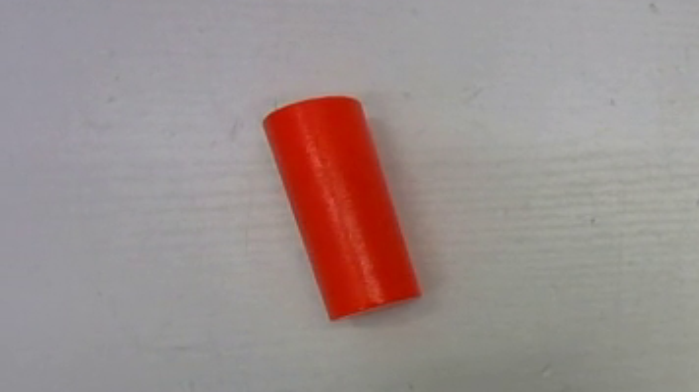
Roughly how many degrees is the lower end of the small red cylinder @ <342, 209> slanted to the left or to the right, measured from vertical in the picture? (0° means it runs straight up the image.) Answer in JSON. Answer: {"direction": "right", "degrees": 18}
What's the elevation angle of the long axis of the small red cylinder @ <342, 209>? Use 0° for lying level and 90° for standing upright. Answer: 2 degrees
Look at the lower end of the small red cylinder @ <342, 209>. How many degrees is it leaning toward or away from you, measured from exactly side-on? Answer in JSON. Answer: {"direction": "toward", "degrees": 8}
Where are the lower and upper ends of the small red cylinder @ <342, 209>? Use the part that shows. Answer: <375, 308> and <305, 100>
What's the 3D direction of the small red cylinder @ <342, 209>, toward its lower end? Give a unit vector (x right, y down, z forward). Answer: [0.27, 0.95, -0.15]
